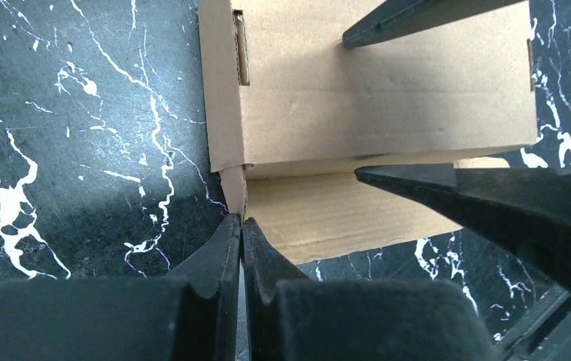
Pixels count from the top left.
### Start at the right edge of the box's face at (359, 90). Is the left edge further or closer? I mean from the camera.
Closer.

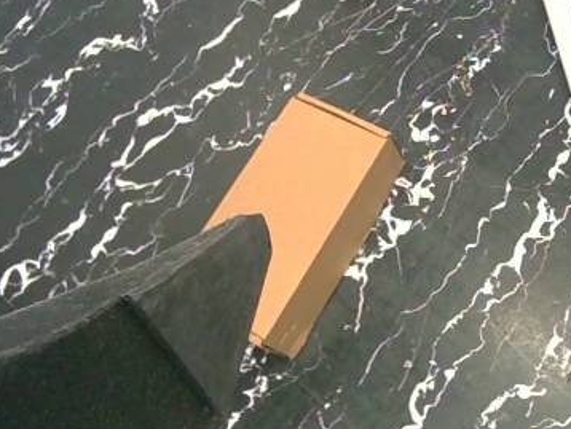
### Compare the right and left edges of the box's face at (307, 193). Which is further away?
The left edge.

